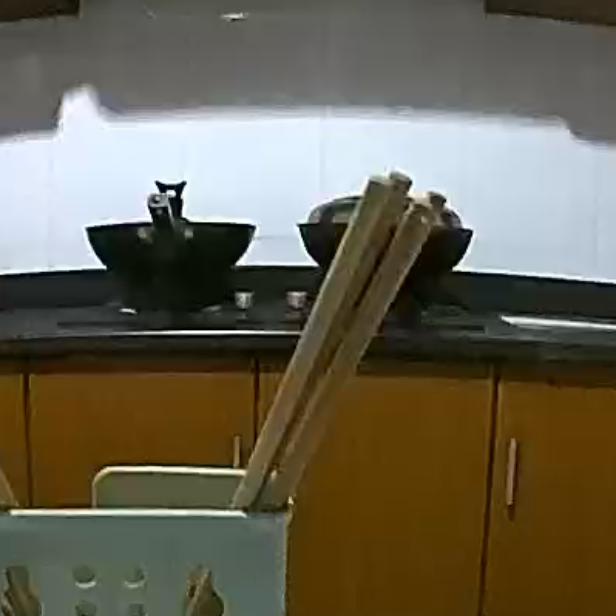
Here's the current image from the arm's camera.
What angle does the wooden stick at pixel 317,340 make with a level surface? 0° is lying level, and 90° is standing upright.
60°.
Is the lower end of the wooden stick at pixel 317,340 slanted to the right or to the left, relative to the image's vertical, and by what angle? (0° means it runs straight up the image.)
To the left by 25°.
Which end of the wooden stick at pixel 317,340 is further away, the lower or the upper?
The lower end.
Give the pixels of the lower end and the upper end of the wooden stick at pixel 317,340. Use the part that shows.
240,509 and 396,173
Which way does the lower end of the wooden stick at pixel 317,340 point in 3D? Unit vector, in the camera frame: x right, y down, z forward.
(-0.37, 0.84, 0.41)
